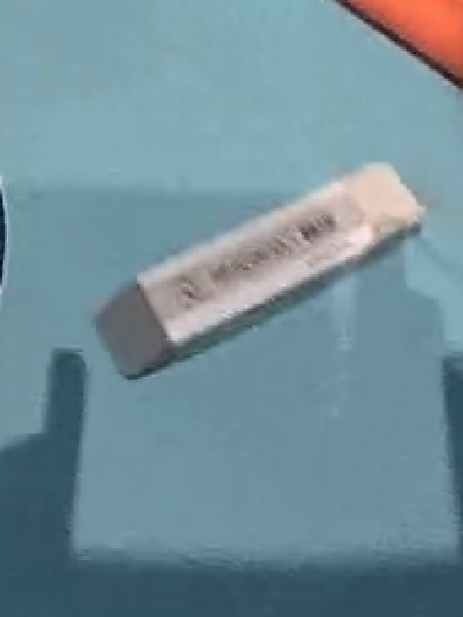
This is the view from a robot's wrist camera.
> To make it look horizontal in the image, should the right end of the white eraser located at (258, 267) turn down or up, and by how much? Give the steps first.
Ends: right (410, 188); left (104, 341)
Result: Turn it down by 27°
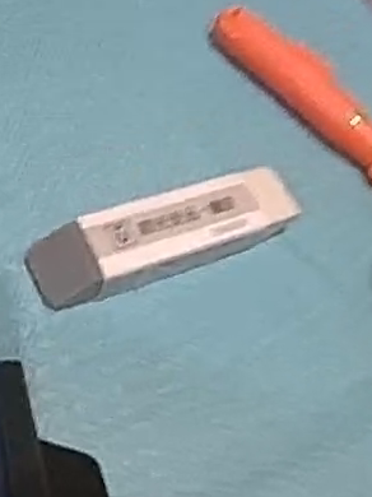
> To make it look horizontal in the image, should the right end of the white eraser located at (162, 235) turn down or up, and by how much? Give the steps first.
Ends: right (291, 186); left (31, 282)
Result: Turn it down by 20°
